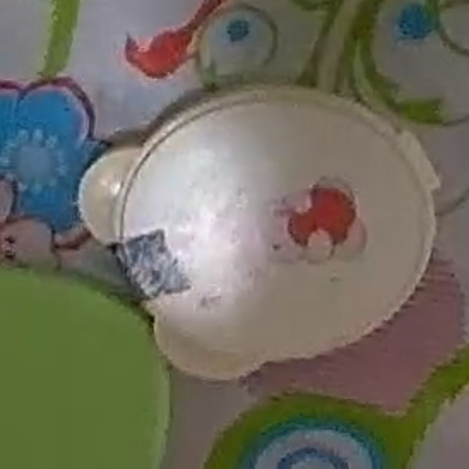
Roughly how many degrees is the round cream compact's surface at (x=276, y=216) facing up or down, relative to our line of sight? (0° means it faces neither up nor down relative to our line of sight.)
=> down by 17 deg
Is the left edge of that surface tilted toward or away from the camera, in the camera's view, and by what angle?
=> away from the camera by 1 deg
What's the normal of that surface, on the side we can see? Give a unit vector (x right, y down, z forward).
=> x=-0.06, y=0.31, z=-0.95
